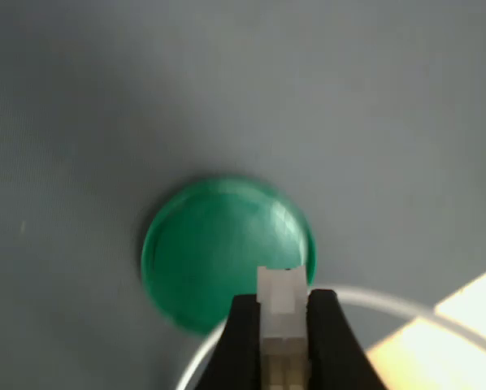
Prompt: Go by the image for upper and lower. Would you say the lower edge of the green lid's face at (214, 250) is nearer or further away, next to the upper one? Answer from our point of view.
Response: Further away

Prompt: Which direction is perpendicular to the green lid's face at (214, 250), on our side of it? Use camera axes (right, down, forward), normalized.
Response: (0.04, 0.25, -0.97)

